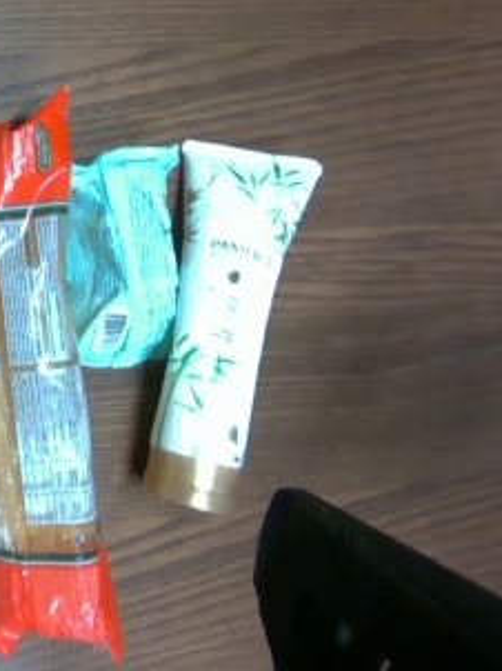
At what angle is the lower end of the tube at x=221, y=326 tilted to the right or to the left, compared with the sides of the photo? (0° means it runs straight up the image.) 10 degrees left.
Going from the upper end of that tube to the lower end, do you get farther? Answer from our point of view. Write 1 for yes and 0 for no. 0
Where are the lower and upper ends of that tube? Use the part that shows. x=188, y=506 and x=252, y=145
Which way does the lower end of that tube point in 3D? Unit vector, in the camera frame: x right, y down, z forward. [-0.16, 0.97, -0.19]
